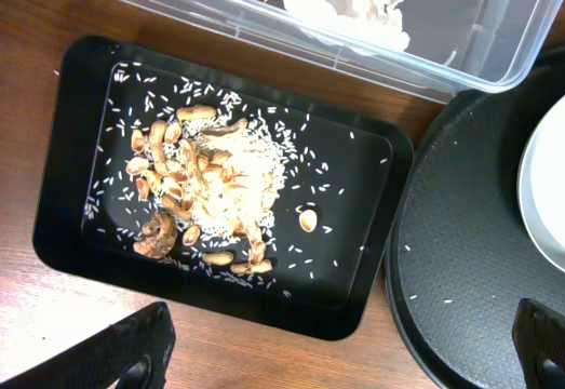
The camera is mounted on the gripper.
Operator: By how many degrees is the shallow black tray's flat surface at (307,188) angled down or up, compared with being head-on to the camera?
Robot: Down by 8 degrees.
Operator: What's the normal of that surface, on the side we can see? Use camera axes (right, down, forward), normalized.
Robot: x=-0.14, y=0.15, z=-0.98
